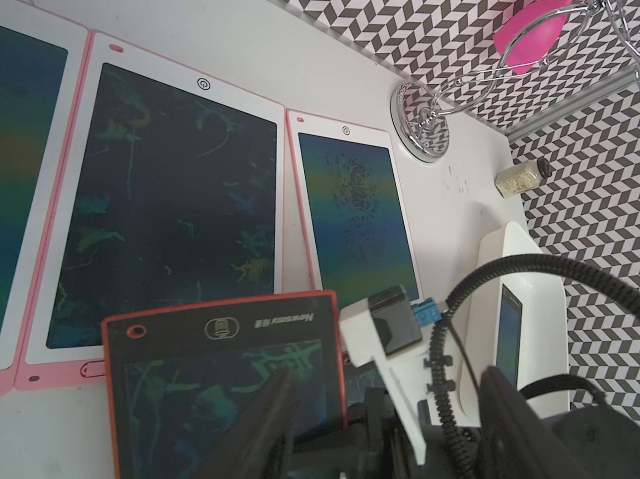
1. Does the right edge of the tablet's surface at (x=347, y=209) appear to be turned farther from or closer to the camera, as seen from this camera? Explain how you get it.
Normal (right, down, forward): (0.55, -0.20, -0.81)
Result: Farther from the camera
